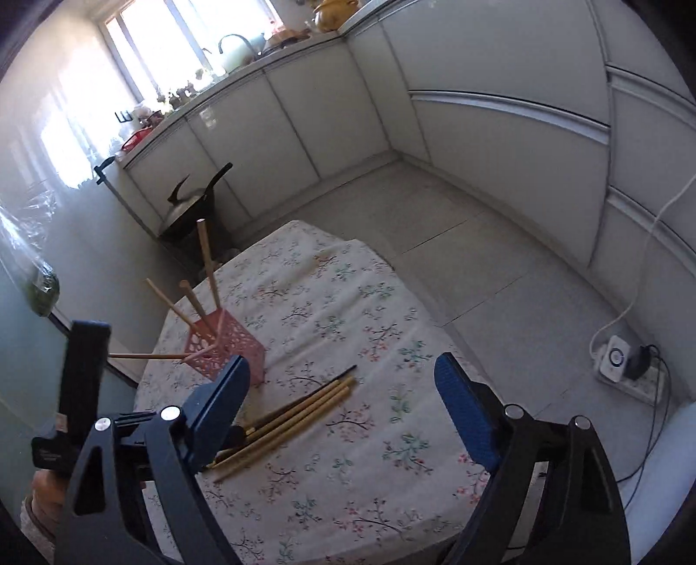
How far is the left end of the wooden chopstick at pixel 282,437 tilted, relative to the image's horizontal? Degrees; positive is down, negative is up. 33
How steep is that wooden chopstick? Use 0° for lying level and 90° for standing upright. 1 degree
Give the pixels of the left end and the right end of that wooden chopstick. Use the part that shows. 211,479 and 350,389
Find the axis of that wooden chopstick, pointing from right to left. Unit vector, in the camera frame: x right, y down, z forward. (-0.78, 0.61, -0.13)
